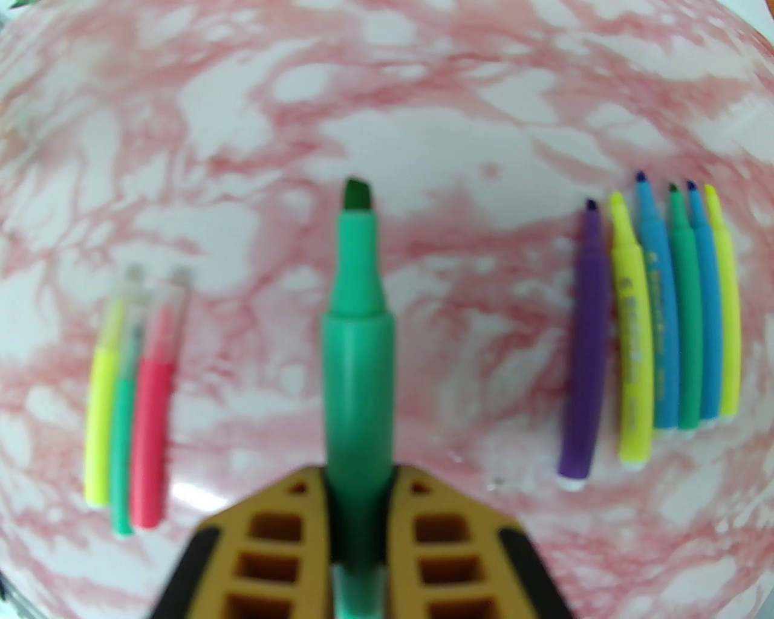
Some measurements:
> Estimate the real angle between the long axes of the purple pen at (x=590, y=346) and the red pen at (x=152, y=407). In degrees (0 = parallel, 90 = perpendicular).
4°
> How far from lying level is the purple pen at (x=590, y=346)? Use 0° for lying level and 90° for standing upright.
1°
